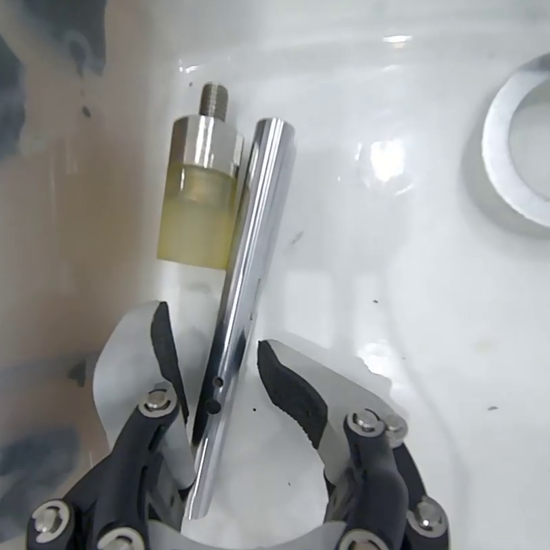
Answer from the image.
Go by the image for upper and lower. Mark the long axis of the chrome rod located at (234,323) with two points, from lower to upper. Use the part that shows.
(192,519) and (278,119)

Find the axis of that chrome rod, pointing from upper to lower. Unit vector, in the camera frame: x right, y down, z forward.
x=-0.22, y=0.97, z=-0.06

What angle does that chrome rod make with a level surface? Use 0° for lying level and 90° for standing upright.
2°

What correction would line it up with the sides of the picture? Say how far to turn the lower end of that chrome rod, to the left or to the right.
Turn it to the right by 12°

